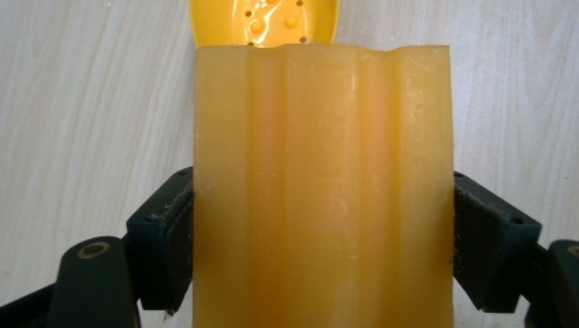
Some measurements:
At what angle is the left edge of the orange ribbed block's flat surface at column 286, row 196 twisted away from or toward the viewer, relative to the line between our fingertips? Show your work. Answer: Normal (right, down, forward): [-0.14, 0.00, -0.99]
Line between the fingertips: [1.00, 0.00, 0.00]
Result: 8° away from the viewer.
